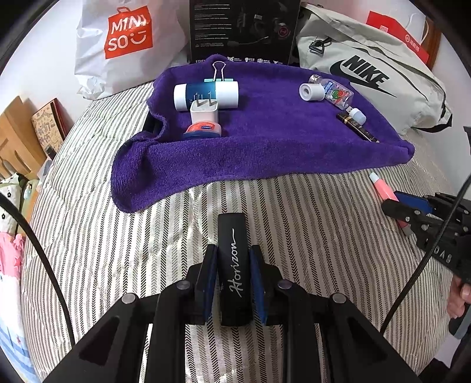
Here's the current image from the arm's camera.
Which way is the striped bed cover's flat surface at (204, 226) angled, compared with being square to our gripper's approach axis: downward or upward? up
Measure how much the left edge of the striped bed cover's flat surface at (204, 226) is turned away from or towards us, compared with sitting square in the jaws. 1 degree towards
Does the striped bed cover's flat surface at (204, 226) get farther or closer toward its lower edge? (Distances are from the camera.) closer
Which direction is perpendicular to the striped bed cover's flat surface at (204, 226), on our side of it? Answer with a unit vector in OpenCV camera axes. (0.04, -0.54, -0.84)
